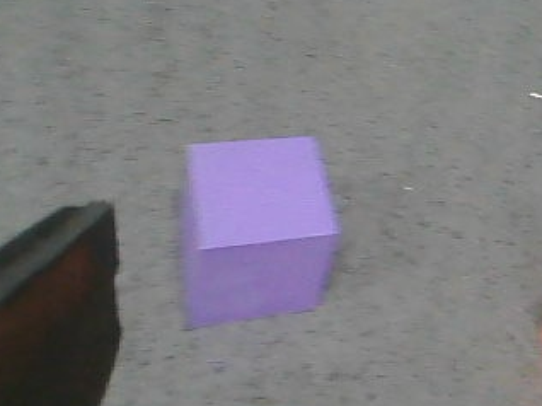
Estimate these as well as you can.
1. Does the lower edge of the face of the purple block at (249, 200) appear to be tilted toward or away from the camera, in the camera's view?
Toward the camera.
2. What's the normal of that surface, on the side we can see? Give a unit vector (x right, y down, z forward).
[0.08, -0.64, -0.76]
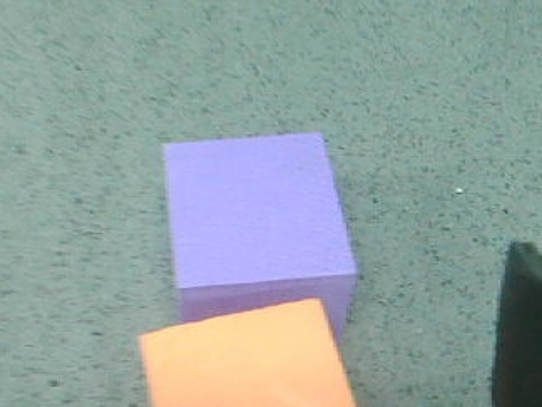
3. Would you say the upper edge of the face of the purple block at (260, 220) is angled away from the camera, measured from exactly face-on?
Yes.
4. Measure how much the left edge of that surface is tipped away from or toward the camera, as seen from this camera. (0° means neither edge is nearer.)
2° toward the camera.
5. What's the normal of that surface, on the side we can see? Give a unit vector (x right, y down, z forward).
[0.04, -0.54, -0.84]
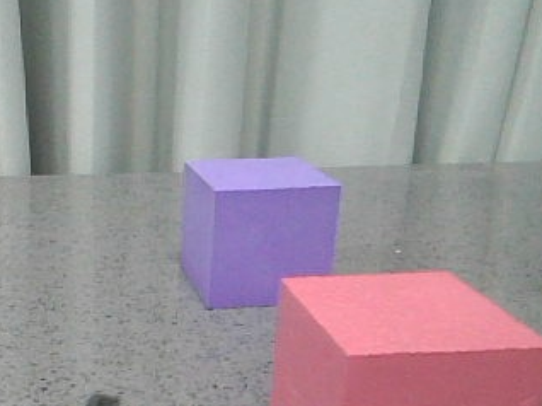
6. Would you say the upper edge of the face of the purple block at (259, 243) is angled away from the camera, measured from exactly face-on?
No.
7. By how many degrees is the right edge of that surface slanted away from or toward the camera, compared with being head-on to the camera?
18° away from the camera.
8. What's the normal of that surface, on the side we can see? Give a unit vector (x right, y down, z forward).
[0.30, 0.29, -0.91]
